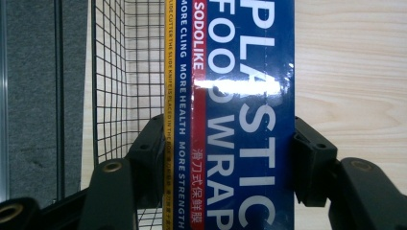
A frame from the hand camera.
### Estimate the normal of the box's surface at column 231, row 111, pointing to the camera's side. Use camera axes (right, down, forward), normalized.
x=0.09, y=-0.02, z=-1.00

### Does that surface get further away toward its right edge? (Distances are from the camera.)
yes

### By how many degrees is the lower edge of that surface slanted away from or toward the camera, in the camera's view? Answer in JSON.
{"direction": "toward", "degrees": 2}

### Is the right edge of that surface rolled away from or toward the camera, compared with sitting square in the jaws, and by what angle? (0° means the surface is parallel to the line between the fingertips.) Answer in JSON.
{"direction": "away", "degrees": 5}

